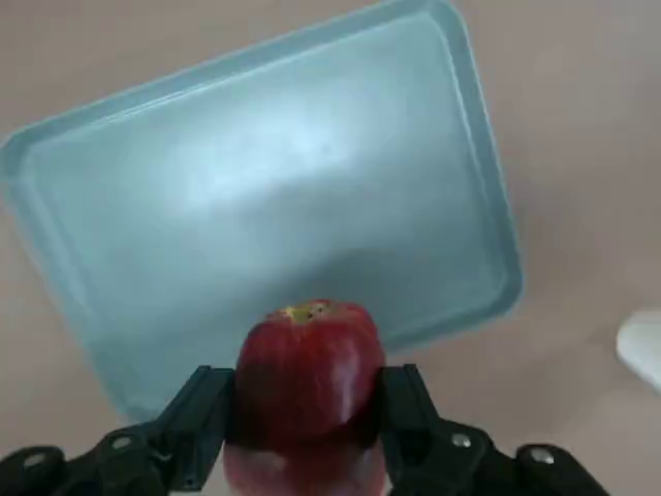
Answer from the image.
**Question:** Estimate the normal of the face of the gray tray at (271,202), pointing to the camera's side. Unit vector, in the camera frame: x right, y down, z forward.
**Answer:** [0.04, 0.18, -0.98]

